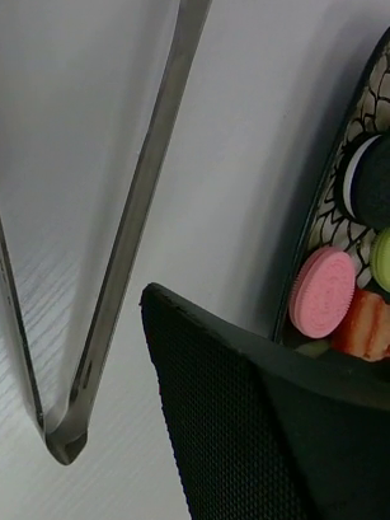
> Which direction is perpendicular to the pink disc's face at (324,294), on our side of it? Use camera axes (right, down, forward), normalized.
[0.74, 0.26, -0.61]
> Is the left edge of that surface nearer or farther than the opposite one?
Nearer
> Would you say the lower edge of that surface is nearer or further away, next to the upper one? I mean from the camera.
Further away
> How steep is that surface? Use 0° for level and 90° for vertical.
17 degrees
